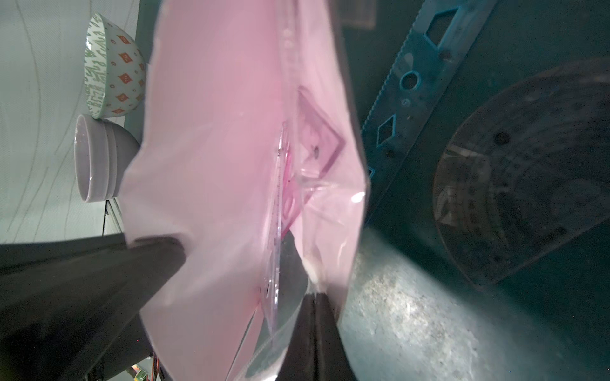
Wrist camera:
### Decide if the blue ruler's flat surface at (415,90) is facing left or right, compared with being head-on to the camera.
Left.

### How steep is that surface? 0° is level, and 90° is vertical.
1°.

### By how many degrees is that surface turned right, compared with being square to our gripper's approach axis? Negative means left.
-36

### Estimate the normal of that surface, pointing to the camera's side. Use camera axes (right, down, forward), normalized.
(-0.57, 0.05, -0.82)

